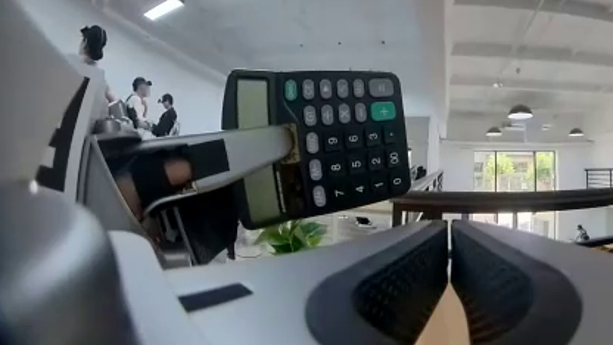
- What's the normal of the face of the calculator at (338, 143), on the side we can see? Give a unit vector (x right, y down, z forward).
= (0.01, 0.13, -0.99)
